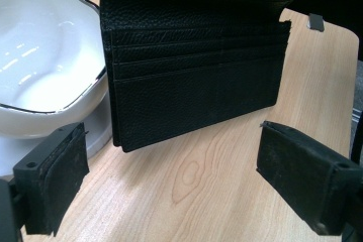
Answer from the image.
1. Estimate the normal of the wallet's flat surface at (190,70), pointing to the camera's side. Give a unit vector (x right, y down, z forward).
[0.59, 0.30, -0.75]
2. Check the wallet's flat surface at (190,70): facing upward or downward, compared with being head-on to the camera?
down
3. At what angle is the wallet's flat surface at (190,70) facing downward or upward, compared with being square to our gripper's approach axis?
3° down
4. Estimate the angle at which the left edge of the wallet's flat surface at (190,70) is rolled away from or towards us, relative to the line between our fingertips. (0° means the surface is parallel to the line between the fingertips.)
28° towards
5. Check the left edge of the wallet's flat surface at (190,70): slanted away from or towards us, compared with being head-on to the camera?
towards
